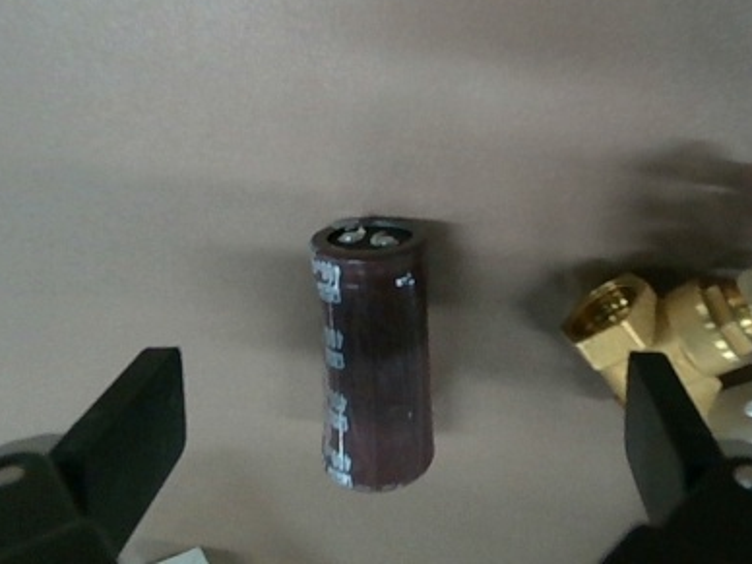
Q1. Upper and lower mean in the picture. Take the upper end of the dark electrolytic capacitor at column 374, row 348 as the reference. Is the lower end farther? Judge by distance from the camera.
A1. Yes

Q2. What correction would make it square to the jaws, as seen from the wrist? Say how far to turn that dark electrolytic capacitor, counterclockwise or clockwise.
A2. Turn it CW by 1 deg

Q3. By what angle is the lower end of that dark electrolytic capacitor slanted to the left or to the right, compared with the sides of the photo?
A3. Right by 3 deg

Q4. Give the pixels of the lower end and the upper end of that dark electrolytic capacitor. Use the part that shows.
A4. column 381, row 490 and column 367, row 218

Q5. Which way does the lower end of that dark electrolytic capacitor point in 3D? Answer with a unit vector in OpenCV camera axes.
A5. [0.06, 0.93, 0.35]

